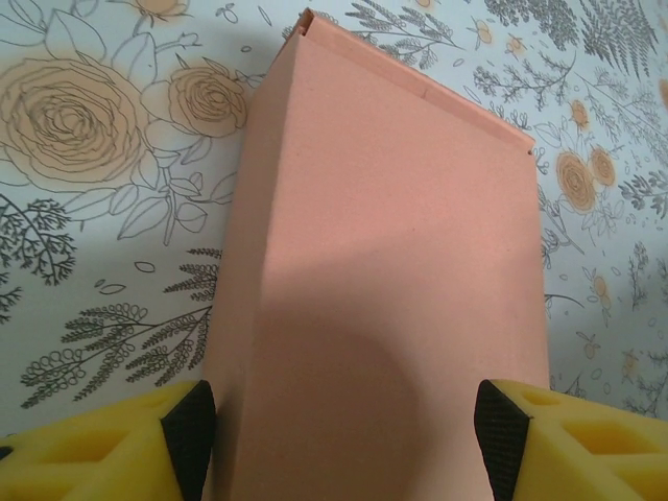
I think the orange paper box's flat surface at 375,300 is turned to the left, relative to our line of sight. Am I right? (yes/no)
No.
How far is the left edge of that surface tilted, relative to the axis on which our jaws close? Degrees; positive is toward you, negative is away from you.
31
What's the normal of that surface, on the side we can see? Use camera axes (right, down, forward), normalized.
x=0.49, y=-0.21, z=-0.85
